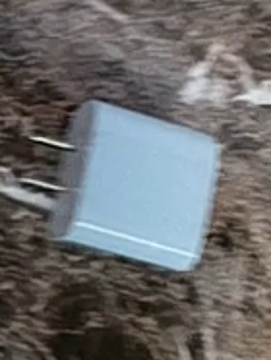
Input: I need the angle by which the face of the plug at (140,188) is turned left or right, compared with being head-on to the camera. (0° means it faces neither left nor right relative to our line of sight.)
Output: right by 24 degrees
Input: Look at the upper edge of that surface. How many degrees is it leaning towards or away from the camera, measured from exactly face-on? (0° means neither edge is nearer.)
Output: away from the camera by 4 degrees
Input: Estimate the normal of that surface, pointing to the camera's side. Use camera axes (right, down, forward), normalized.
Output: (0.40, -0.08, -0.91)
